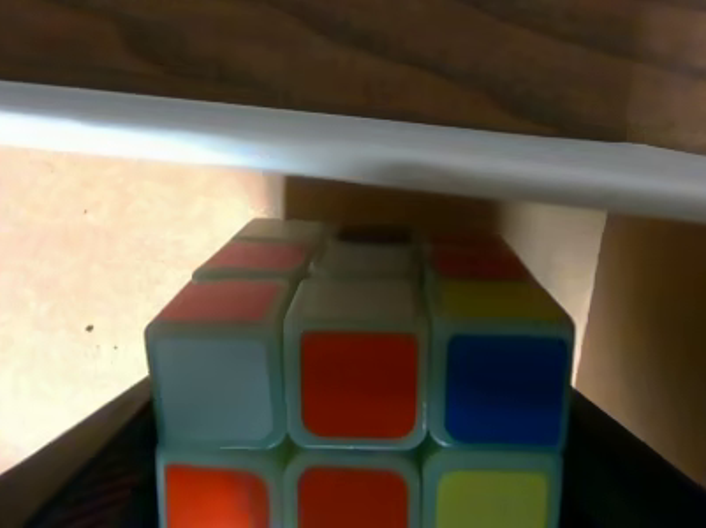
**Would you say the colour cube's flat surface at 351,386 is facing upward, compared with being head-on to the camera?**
No.

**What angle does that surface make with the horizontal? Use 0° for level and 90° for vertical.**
2°.

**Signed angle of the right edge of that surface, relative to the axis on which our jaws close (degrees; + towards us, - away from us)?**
2

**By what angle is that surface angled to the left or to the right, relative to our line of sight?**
Left by 3°.

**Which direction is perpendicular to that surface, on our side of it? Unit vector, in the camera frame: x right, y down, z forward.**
x=-0.04, y=0.24, z=-0.97

